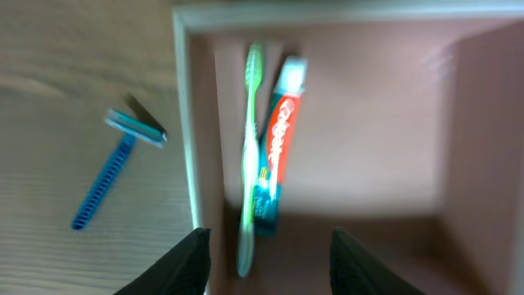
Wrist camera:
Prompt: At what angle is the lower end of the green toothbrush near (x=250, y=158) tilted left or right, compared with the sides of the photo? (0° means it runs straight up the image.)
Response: 2 degrees left

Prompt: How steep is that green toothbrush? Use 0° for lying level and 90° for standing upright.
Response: 5 degrees

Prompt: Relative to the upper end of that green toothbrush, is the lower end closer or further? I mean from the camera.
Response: further

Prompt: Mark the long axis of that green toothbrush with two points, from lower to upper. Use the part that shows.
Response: (x=245, y=276) and (x=254, y=43)

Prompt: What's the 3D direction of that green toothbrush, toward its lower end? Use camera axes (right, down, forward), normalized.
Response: [-0.04, 0.99, 0.10]

